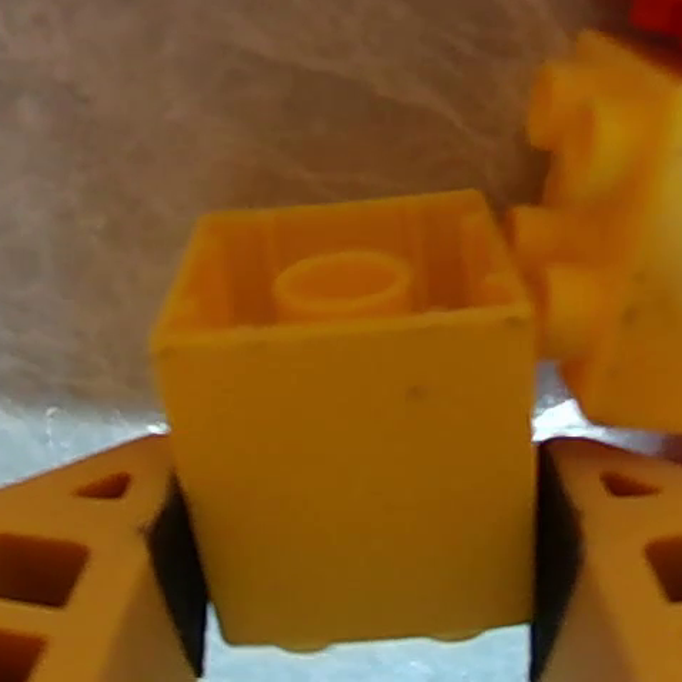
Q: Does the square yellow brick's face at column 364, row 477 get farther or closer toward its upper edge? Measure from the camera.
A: Closer
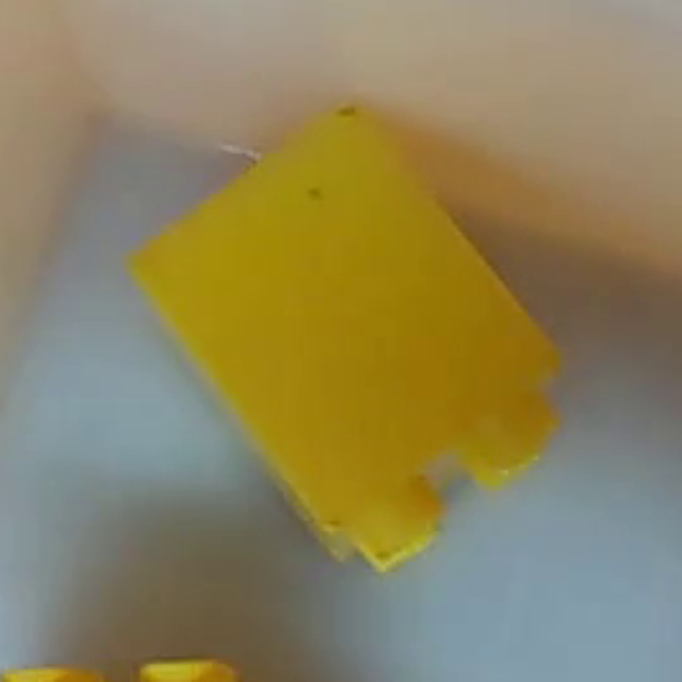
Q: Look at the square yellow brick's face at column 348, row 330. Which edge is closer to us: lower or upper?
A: Lower
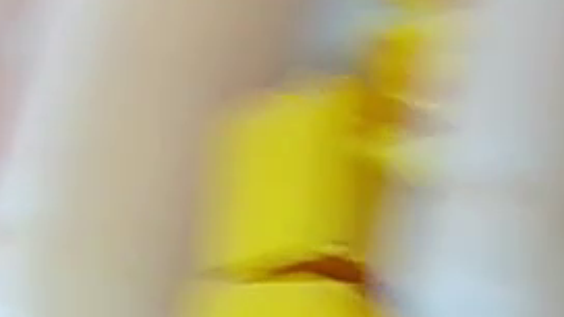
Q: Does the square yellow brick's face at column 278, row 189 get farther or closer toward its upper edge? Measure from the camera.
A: Farther
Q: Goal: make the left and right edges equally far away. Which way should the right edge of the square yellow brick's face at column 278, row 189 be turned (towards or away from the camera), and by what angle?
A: Turn it away from the camera by 41°
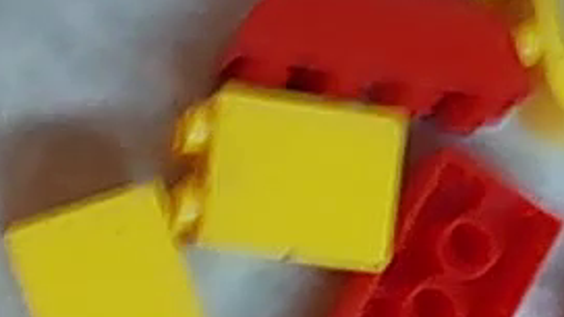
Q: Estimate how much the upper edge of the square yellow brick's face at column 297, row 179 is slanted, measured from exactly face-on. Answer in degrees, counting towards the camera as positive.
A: -4
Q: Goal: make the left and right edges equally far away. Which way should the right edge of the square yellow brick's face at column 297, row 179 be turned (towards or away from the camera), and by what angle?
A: Turn it towards the camera by 11°
